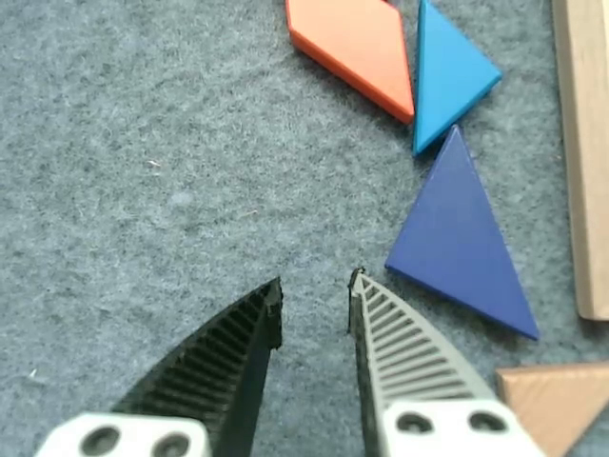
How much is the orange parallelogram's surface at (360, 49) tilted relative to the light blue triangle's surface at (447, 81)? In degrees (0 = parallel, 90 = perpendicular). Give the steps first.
Normal (right, down, forward): x=-0.12, y=-0.08, z=-0.99
Other normal: x=-0.13, y=-0.08, z=-0.99
Result: 1°
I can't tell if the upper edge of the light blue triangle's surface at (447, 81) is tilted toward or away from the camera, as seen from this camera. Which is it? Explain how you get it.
Normal (right, down, forward): x=-0.13, y=-0.08, z=-0.99
Result: Away
